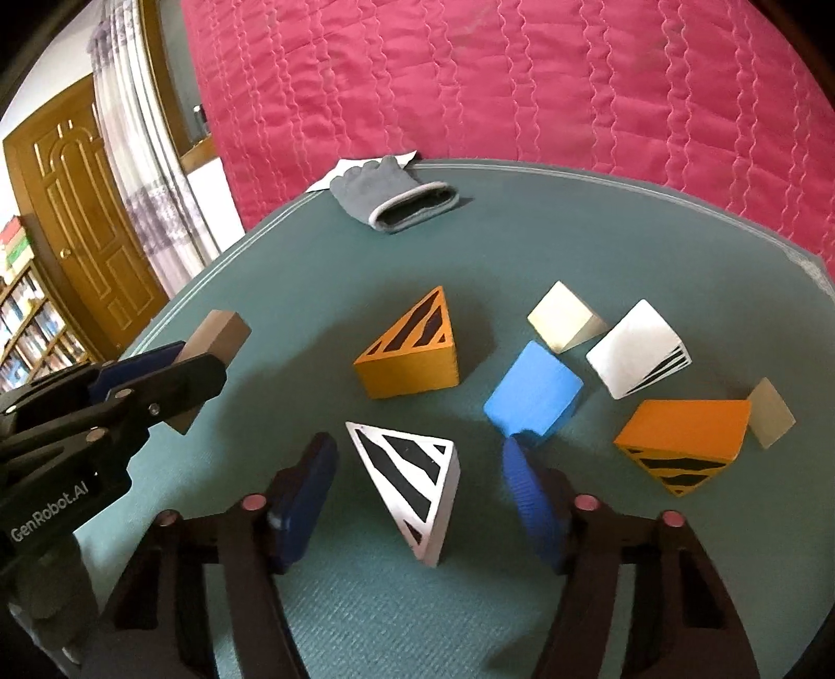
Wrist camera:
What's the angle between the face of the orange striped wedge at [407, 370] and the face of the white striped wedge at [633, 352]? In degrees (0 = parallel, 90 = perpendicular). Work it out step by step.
Normal (right, down, forward): x=0.07, y=0.70, z=-0.71
Other normal: x=-0.80, y=-0.22, z=-0.56
Result: 79 degrees.
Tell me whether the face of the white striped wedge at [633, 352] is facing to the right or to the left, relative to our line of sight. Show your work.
Normal (right, down, forward): x=-0.80, y=-0.22, z=-0.56
Result: Left.
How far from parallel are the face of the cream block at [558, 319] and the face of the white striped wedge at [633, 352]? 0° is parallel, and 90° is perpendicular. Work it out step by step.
Normal (right, down, forward): x=-0.79, y=-0.18, z=-0.58
Other normal: x=-0.80, y=-0.22, z=-0.56
Result: 3 degrees.
